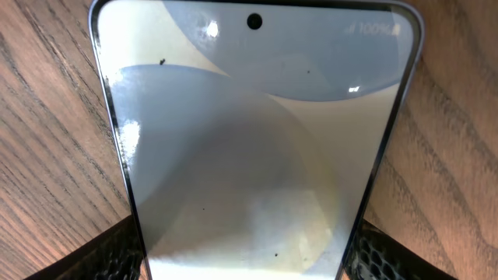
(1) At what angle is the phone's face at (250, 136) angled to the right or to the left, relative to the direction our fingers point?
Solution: to the left by 1 deg
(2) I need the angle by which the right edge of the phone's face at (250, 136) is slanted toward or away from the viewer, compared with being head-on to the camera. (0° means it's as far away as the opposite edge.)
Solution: toward the viewer by 2 deg
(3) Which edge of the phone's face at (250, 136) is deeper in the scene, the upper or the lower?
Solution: the lower edge
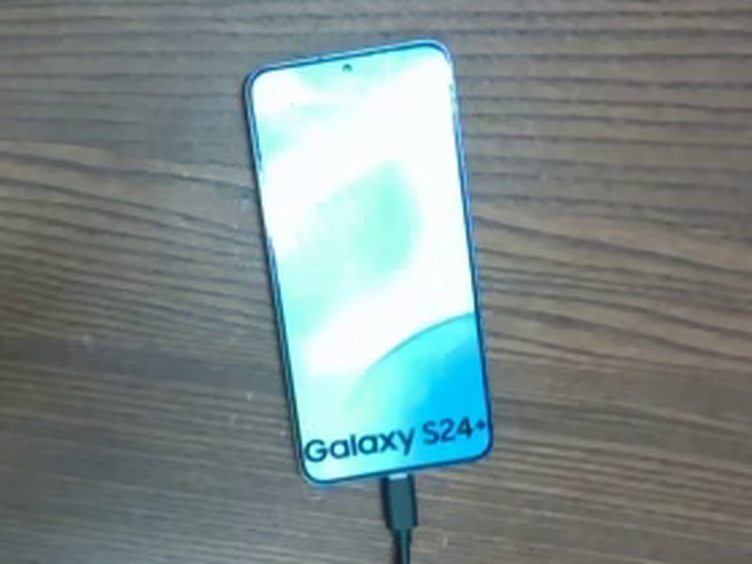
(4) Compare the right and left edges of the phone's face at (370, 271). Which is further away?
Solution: the right edge
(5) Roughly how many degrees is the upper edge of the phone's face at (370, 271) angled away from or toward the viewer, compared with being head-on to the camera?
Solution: toward the viewer by 3 deg
